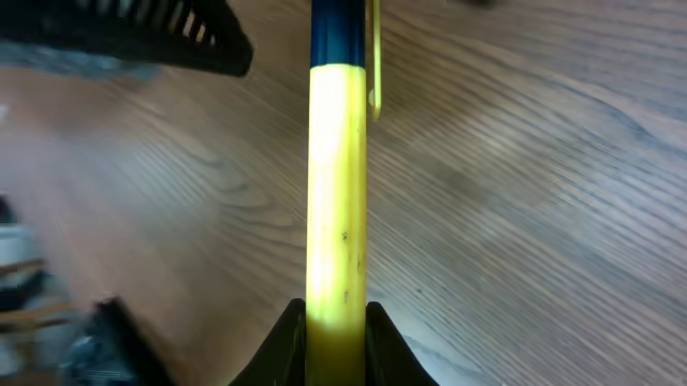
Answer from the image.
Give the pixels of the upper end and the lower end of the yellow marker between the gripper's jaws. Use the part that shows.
339,0 and 333,385
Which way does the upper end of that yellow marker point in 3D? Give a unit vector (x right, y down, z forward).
[0.01, -1.00, 0.09]
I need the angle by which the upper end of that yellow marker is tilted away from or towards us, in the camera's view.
Away by 7 degrees.
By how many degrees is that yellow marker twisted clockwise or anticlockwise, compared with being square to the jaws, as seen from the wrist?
Clockwise by 1 degree.
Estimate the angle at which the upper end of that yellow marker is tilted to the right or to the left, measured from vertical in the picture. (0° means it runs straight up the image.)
Right by 1 degree.
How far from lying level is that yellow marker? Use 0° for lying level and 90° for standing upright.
4 degrees.
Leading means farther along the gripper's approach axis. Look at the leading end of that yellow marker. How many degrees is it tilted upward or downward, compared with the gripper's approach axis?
Up by 60 degrees.
